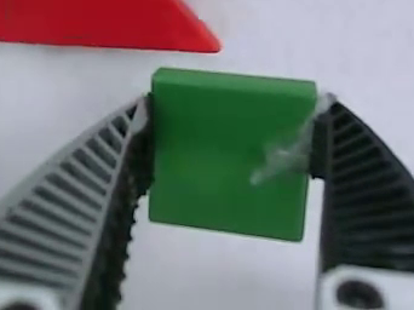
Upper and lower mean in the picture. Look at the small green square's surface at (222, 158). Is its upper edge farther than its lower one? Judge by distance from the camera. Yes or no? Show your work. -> Normal (right, down, forward): [-0.12, 0.49, -0.86]
Result: No
